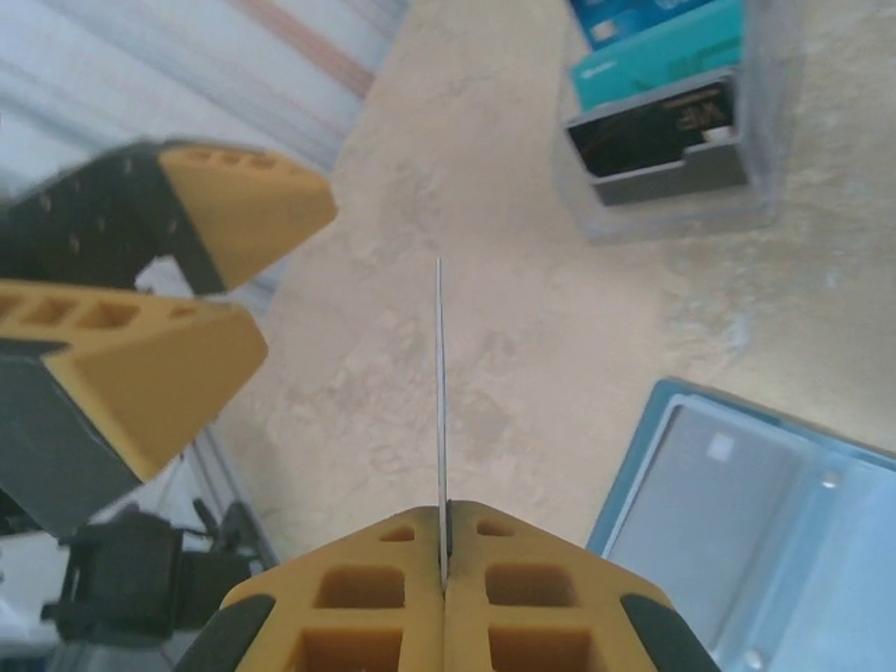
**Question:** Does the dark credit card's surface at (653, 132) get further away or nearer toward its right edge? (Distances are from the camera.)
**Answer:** nearer

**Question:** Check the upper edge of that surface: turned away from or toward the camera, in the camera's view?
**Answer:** toward

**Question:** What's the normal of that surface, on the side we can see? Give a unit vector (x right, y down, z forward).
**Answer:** (-0.62, 0.59, -0.52)

